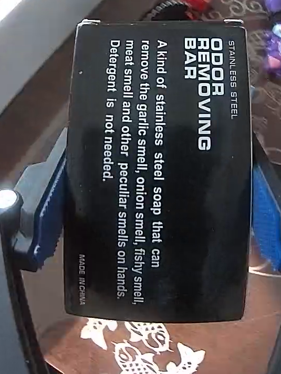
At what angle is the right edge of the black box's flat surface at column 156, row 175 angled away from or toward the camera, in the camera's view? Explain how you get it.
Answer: Normal (right, down, forward): (-0.08, 0.04, -1.00)
Result: toward by 2°
